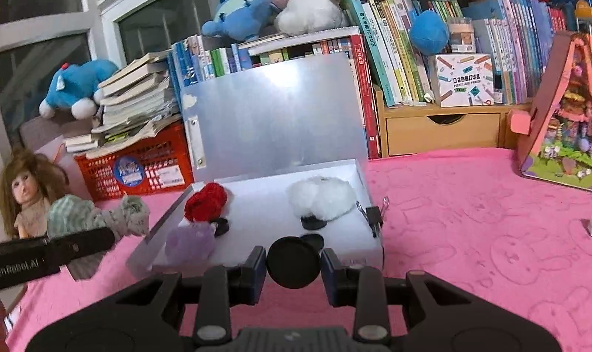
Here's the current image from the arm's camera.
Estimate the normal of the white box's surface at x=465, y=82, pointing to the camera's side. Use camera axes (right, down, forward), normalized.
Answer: (-0.21, 0.40, -0.89)
